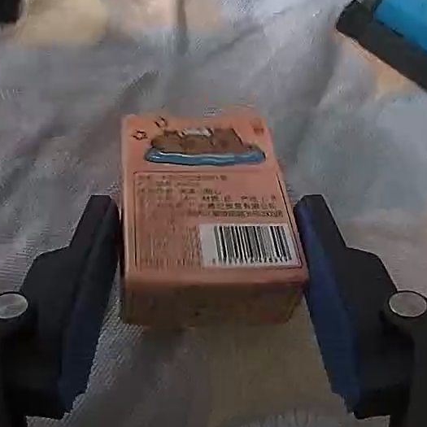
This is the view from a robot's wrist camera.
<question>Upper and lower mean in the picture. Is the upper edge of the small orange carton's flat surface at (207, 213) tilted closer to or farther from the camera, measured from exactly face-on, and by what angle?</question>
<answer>36 degrees farther</answer>
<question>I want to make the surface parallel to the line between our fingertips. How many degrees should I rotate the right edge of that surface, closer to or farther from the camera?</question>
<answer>Turn it 4 degrees closer to the camera</answer>
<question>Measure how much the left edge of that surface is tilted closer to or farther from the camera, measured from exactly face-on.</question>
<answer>6 degrees closer</answer>
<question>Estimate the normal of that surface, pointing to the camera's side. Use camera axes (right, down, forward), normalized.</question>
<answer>(0.09, -0.59, -0.81)</answer>
